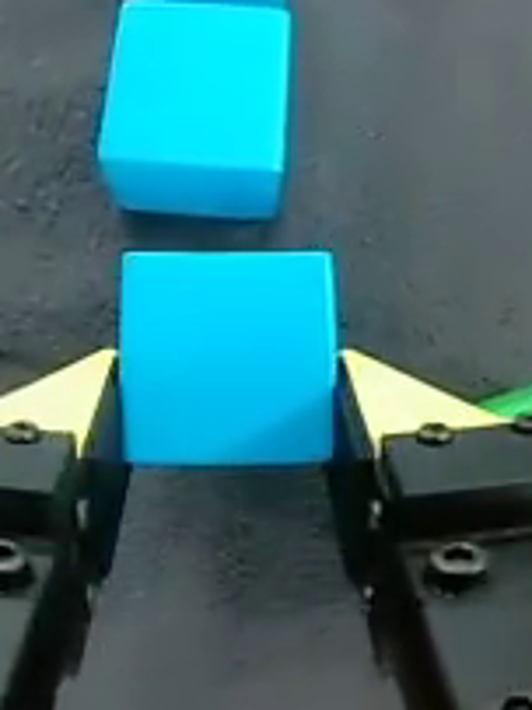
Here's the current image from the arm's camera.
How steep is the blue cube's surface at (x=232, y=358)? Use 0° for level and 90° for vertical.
1 deg.
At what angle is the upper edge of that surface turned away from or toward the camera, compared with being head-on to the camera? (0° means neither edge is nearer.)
3 deg away from the camera.
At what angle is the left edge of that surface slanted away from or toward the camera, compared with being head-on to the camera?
1 deg toward the camera.
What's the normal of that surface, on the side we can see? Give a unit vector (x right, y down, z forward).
[0.06, -0.06, -1.00]
